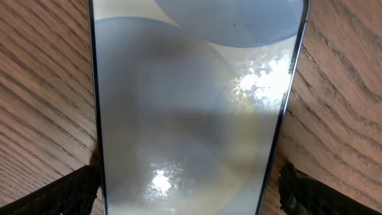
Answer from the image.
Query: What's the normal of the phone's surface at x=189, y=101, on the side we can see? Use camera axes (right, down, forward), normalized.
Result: [-0.01, 0.30, -0.95]
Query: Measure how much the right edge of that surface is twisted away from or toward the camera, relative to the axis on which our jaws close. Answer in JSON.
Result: {"direction": "none", "degrees": 0}
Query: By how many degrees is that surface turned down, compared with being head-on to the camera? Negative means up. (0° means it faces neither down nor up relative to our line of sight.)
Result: 16
